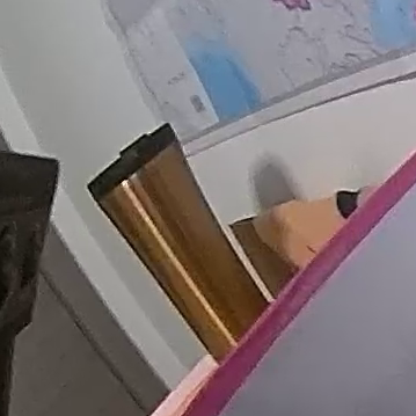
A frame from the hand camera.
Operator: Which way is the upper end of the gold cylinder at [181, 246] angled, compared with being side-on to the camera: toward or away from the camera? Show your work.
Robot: Ends: upper [123, 149]; lower [244, 340]
Axis, lower to upper (right, down, forward): [-0.54, -0.81, -0.21]
Result: Toward the camera
